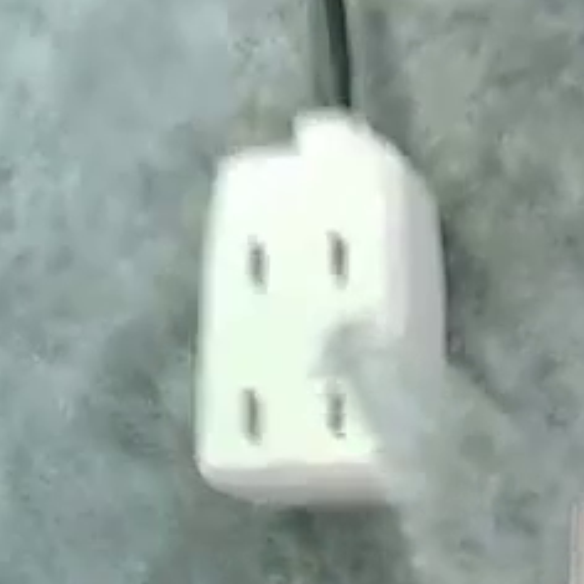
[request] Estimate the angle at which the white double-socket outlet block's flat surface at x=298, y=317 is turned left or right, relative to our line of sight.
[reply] left by 29 deg
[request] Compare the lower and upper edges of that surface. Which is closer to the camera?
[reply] the lower edge
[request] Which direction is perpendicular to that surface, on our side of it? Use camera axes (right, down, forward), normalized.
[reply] (-0.46, -0.36, -0.82)
